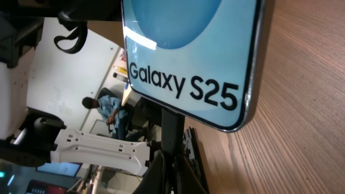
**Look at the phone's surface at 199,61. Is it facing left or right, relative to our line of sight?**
Left.

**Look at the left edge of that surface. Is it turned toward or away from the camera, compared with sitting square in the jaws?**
Away from the camera.

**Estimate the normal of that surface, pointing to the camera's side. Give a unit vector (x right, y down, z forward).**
[-0.70, 0.23, -0.68]

